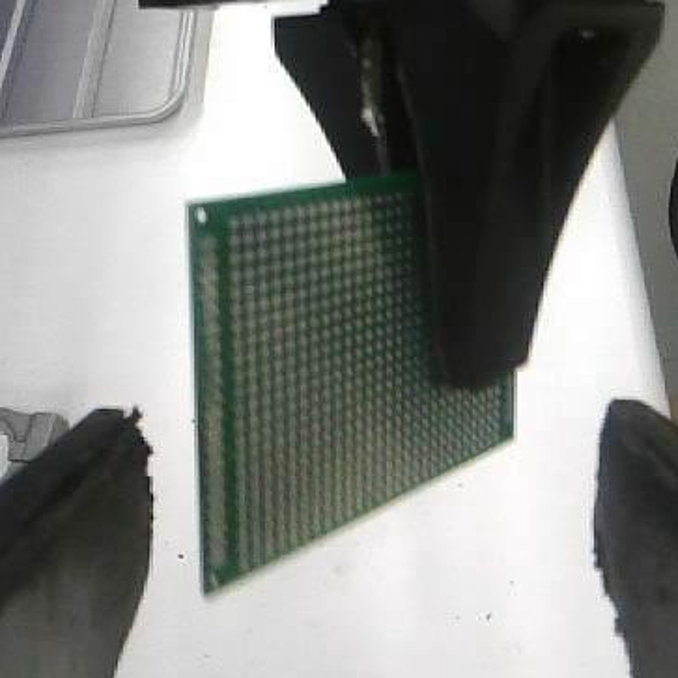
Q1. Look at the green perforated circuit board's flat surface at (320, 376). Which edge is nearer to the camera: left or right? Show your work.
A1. Normal (right, down, forward): x=0.68, y=0.21, z=-0.70
Result: The left edge.

